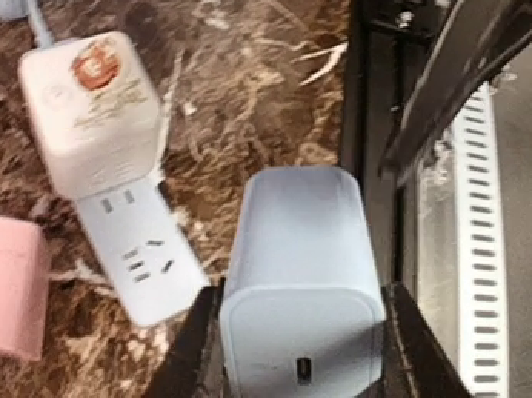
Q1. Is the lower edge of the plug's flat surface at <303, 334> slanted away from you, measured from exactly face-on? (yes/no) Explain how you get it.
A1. Normal (right, down, forward): (-0.05, 0.45, -0.89)
Result: yes

